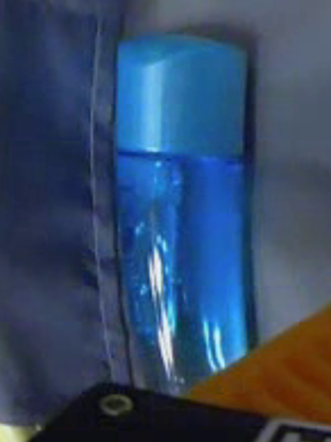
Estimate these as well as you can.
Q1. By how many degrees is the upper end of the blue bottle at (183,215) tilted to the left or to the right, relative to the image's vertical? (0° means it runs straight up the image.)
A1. left by 3 degrees

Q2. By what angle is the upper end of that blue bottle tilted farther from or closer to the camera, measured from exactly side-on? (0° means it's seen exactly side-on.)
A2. closer by 13 degrees

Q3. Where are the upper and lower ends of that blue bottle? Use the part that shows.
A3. (185,35) and (202,392)

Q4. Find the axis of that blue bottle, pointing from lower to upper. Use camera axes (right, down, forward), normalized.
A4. (0.01, -0.98, -0.22)

